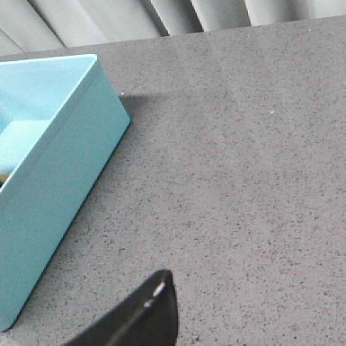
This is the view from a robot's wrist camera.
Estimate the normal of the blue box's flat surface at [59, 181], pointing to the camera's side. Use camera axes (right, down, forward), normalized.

x=0.87, y=0.06, z=-0.48

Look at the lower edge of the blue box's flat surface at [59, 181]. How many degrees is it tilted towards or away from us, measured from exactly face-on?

Away by 6 deg.

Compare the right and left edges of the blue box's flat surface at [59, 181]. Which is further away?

Right.

